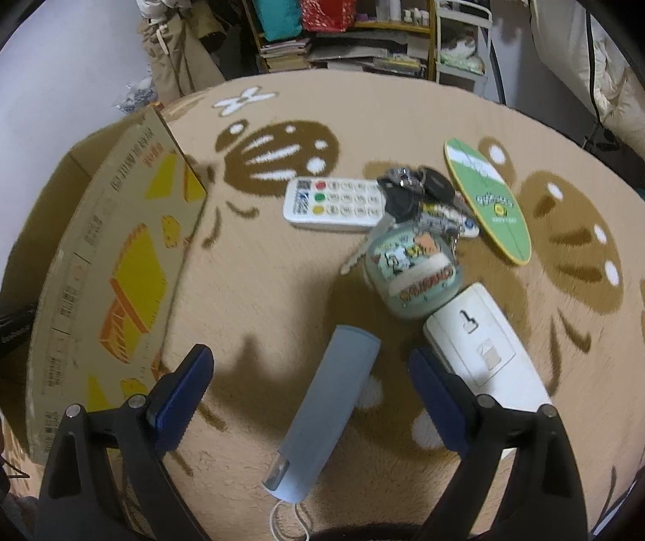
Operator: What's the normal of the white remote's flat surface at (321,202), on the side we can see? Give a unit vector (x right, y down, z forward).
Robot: x=-0.02, y=-0.39, z=-0.92
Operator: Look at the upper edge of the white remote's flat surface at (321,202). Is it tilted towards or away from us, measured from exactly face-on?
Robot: Away
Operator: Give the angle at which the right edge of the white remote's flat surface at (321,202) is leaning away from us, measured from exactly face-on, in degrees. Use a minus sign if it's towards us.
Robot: -2
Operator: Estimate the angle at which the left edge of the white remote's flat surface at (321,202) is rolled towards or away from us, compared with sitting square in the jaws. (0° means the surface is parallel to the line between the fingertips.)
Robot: 4° away
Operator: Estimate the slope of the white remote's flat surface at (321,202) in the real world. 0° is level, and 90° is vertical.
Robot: 6°
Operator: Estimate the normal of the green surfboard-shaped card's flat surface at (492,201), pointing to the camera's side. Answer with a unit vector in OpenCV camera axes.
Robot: x=-0.08, y=-0.47, z=-0.88
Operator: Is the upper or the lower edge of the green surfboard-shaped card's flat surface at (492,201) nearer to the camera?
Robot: Lower
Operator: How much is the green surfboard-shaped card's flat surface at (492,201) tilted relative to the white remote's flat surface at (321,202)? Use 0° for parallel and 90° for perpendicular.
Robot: 6°
